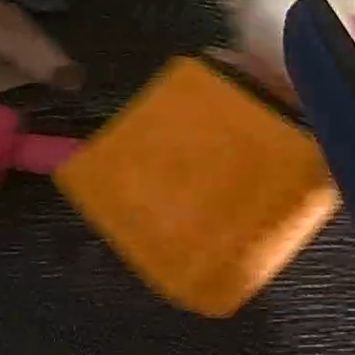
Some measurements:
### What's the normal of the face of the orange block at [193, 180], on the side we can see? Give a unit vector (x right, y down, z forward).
(-0.30, -0.31, -0.90)

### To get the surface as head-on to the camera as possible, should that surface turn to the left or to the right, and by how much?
Turn it 17 deg right.

